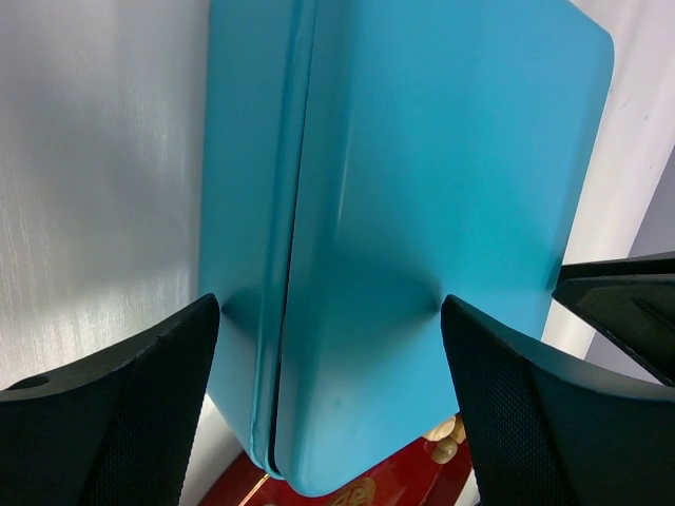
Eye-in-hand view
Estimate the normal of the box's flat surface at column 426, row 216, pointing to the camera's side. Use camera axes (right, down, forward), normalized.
[0.66, 0.29, -0.69]

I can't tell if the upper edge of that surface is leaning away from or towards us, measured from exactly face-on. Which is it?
towards

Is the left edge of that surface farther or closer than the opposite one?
closer

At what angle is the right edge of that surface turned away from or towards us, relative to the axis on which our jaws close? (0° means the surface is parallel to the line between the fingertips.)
41 degrees away

